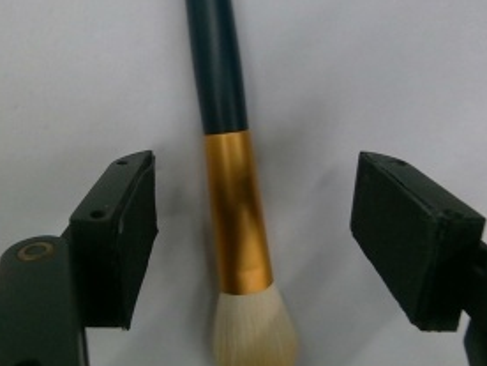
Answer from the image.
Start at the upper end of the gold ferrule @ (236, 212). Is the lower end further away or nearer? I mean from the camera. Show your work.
Ends: lower (246, 292); upper (226, 134)
Axis, upper to lower (right, down, forward): [0.11, 0.97, 0.22]
Result: further away
